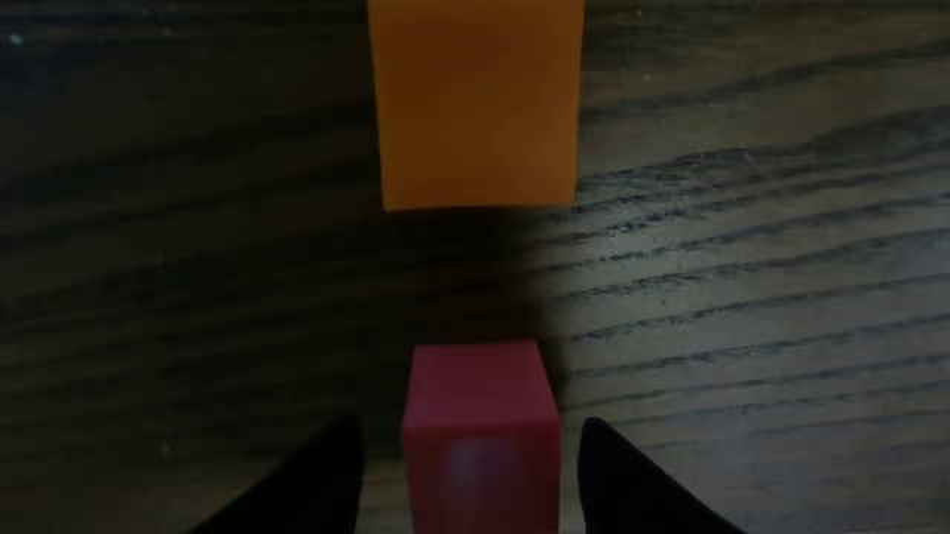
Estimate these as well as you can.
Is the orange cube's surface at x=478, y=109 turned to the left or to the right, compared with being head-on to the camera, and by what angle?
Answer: Right by 4°.
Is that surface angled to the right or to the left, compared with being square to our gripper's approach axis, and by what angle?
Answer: Right by 6°.
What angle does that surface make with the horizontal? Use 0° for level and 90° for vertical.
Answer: 2°.
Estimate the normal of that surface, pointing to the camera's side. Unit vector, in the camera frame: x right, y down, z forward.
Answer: [0.06, 0.36, -0.93]
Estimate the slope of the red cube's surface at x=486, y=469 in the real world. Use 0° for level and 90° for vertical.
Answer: 7°.
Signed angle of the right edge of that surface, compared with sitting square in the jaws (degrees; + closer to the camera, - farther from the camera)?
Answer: -6
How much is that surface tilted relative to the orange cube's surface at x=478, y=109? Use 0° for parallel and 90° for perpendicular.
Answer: 9°.
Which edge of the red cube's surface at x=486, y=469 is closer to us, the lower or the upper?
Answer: Upper.
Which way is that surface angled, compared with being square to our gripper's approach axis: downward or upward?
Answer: Up.
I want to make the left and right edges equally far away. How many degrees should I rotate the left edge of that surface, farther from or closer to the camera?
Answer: Turn it farther from the camera by 5°.
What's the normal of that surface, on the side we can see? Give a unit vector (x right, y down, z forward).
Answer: [0.05, 0.21, -0.98]
